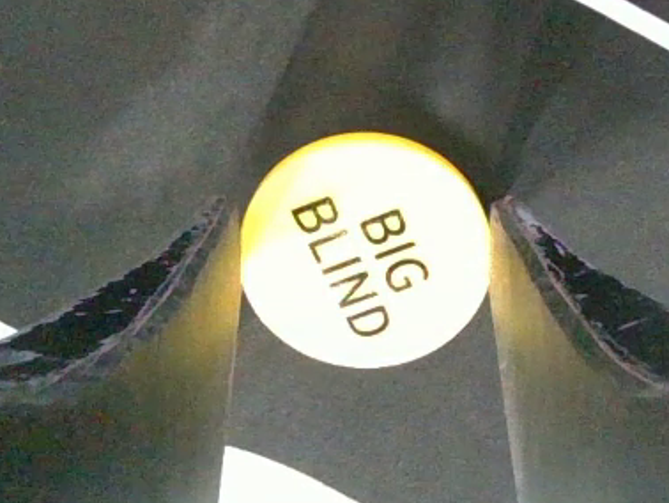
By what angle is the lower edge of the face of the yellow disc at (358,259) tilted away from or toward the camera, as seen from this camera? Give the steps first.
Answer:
Normal (right, down, forward): (-0.06, 0.41, -0.91)
Result: Away by 25 degrees
